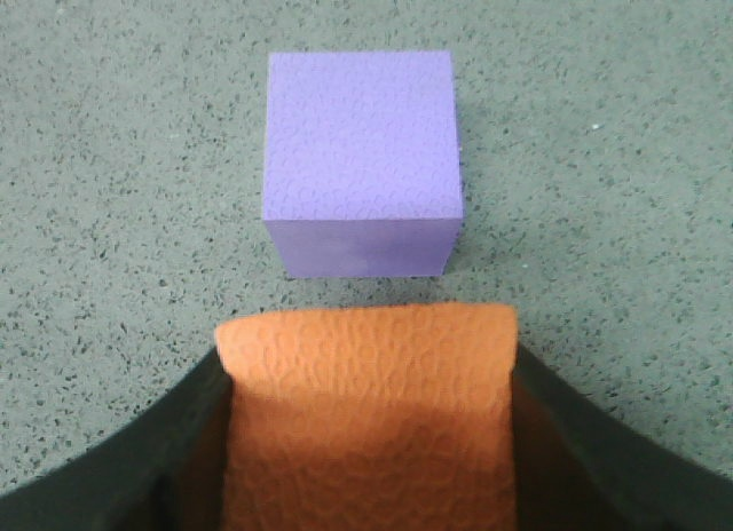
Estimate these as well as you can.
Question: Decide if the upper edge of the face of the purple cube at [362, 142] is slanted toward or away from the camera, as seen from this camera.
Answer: Away

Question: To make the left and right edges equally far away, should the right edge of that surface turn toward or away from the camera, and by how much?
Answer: Turn it away from the camera by 2°

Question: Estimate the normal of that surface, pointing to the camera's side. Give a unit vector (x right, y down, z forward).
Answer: x=-0.02, y=-0.31, z=-0.95

